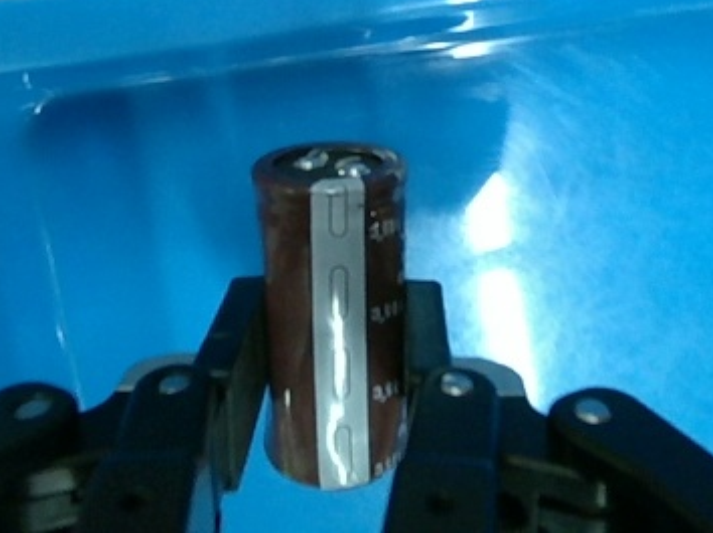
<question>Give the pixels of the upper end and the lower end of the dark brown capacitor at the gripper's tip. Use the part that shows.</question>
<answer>(x=329, y=144) and (x=339, y=488)</answer>
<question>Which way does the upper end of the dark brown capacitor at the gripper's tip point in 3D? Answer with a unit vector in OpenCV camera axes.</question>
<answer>(-0.02, -0.91, -0.41)</answer>
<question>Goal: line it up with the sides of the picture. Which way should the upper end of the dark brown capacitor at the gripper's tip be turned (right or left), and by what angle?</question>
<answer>turn it 2 degrees right</answer>
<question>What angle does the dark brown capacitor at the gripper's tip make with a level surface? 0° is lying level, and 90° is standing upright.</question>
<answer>0 degrees</answer>
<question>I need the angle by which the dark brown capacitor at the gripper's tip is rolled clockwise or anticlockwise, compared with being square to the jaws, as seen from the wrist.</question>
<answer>0 degrees</answer>
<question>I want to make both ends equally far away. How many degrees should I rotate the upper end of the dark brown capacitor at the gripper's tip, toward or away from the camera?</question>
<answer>turn it 28 degrees away from the camera</answer>
